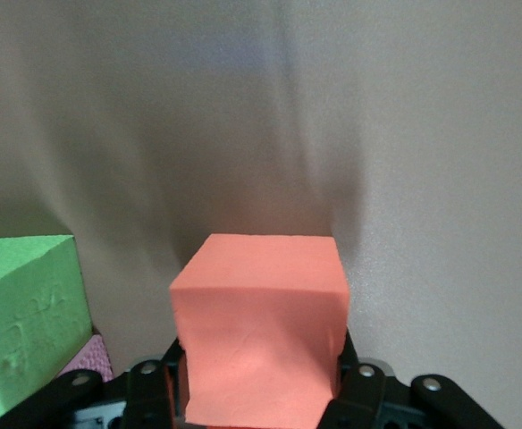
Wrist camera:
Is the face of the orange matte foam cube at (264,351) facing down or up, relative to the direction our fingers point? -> down
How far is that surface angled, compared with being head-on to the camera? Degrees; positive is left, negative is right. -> 5
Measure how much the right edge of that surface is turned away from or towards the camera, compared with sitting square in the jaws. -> 0 degrees
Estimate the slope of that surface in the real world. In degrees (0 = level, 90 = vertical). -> 0 degrees
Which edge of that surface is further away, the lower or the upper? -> the lower edge
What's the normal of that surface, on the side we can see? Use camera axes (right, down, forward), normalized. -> [-0.08, 0.29, -0.95]
